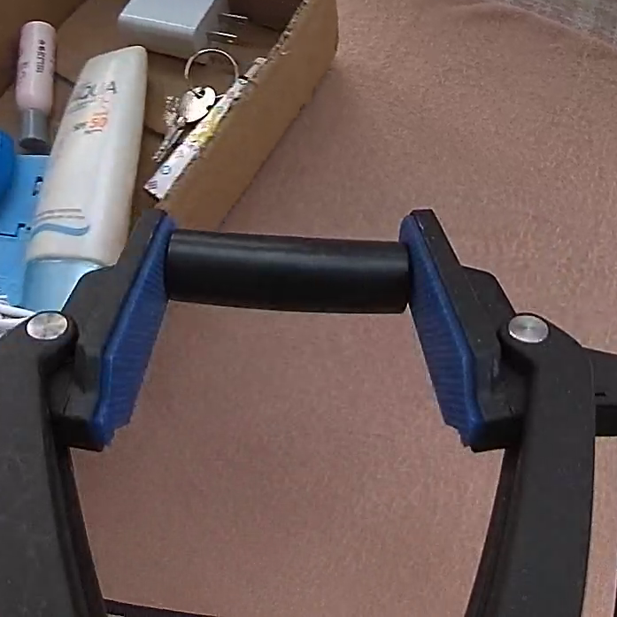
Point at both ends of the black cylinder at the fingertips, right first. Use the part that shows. (411, 280) and (164, 264)
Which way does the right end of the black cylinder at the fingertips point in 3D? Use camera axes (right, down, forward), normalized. [1.00, 0.06, 0.07]
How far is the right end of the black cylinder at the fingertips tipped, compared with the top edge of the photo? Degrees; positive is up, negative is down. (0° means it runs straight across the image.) -4
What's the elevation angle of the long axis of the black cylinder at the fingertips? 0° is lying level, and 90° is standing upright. 9°
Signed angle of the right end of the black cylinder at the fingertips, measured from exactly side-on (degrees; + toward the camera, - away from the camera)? -2
